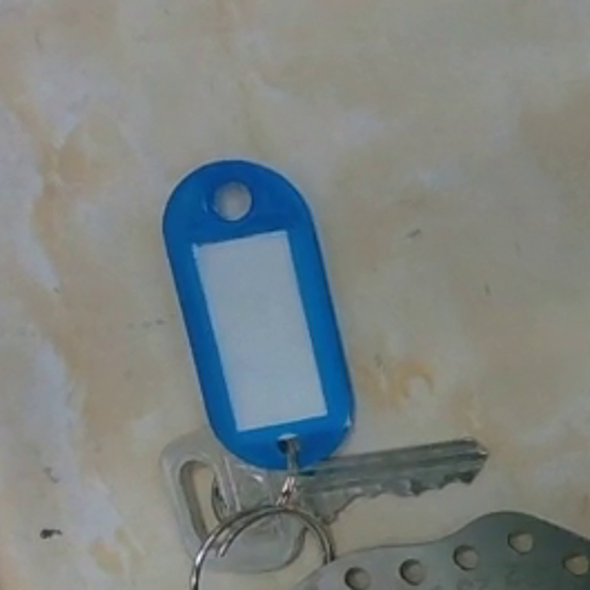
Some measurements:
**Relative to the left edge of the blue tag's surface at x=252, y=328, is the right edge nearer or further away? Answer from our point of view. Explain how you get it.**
Normal (right, down, forward): x=-0.35, y=-0.10, z=-0.93
Result: Nearer

